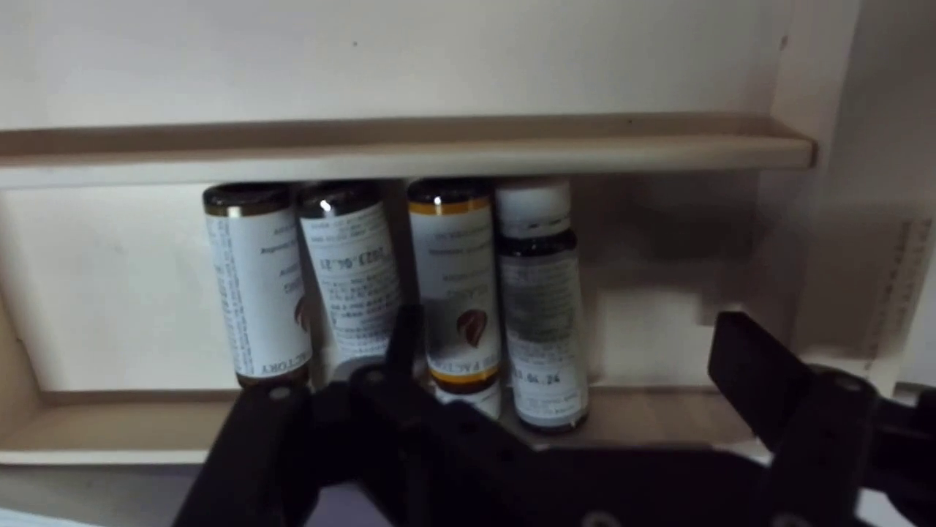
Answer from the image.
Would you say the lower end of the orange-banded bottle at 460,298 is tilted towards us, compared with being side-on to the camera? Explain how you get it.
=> Ends: lower 473,421; upper 447,177
Axis, upper to lower (right, down, forward): x=0.09, y=0.93, z=0.35
Result: no
